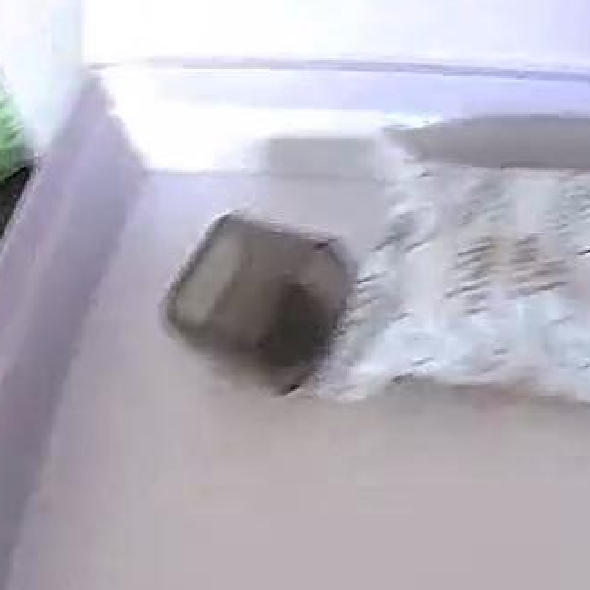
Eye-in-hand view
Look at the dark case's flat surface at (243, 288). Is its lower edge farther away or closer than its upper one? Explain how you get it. Normal (right, down, forward): x=-0.27, y=-0.54, z=-0.79
Result: Closer.
